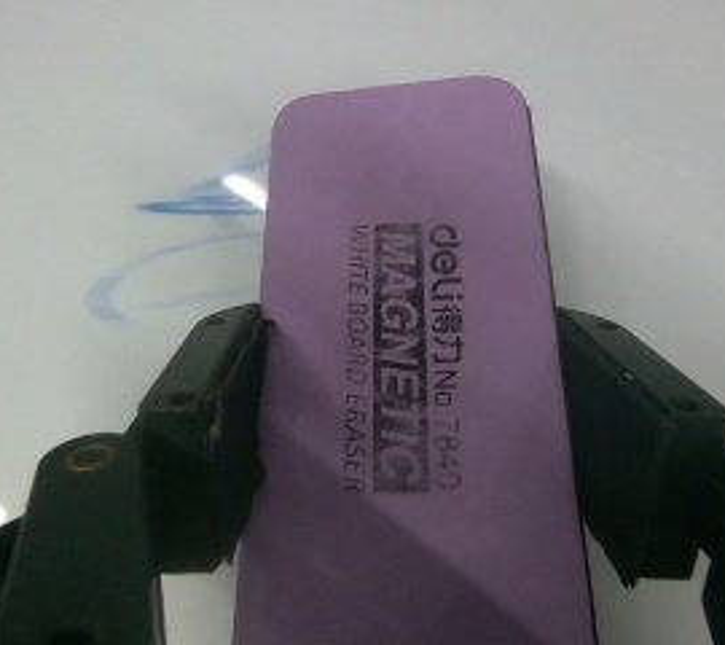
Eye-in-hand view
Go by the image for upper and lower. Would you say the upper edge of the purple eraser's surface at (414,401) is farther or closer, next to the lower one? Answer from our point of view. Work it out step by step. Normal (right, down, forward): x=-0.12, y=-0.31, z=-0.94
Result: farther
